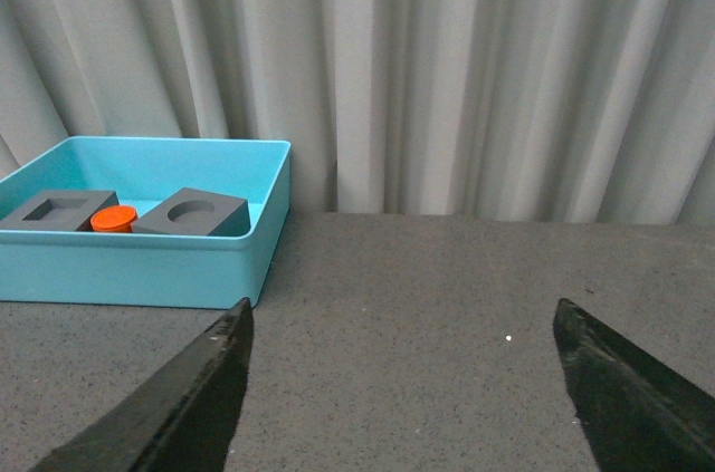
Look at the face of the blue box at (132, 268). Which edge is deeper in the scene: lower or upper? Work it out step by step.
Normal (right, down, forward): [-0.04, 0.63, -0.77]
Result: The lower edge
